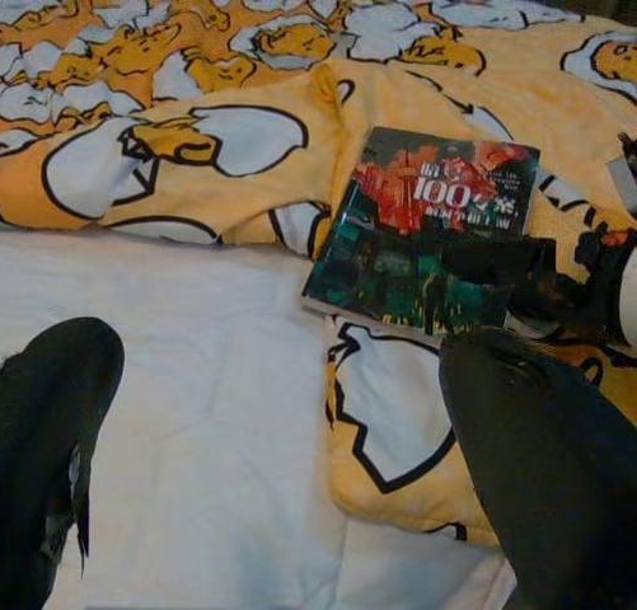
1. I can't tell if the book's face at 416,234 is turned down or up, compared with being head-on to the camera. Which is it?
up
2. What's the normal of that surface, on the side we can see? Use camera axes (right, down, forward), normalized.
[-0.01, -0.51, -0.86]
